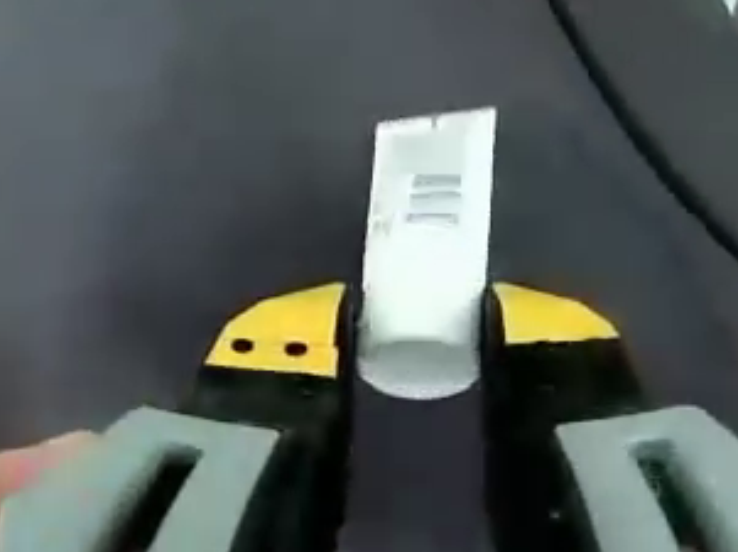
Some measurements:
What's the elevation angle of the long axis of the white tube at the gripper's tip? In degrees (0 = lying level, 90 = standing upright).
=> 2 degrees
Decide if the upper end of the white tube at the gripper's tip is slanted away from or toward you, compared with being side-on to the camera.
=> away from me
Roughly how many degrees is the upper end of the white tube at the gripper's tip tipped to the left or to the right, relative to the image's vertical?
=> to the right by 6 degrees
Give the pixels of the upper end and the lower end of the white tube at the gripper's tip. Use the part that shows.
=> column 443, row 106 and column 414, row 400
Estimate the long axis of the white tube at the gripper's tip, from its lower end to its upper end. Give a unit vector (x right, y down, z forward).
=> (0.15, -0.94, 0.31)
